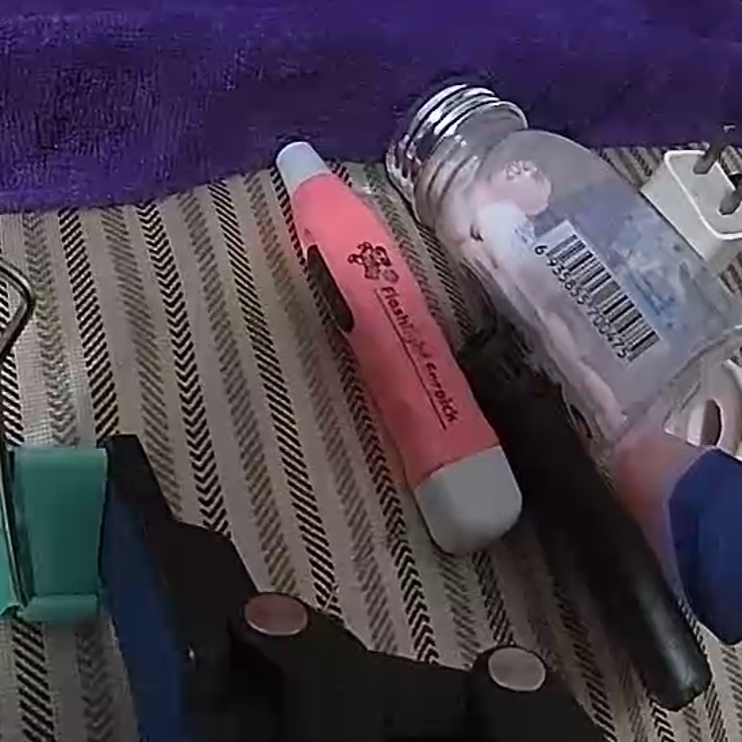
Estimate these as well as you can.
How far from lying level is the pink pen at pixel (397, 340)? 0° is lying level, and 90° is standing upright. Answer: 1 degree.
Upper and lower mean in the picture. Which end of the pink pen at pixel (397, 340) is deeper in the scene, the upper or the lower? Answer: The upper end.
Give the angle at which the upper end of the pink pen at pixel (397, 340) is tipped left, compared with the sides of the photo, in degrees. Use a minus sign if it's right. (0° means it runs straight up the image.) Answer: 26
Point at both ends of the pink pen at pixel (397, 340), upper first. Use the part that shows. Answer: (292, 142) and (486, 544)
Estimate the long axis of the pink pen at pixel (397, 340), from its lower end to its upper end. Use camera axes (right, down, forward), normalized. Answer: (-0.41, -0.84, 0.34)
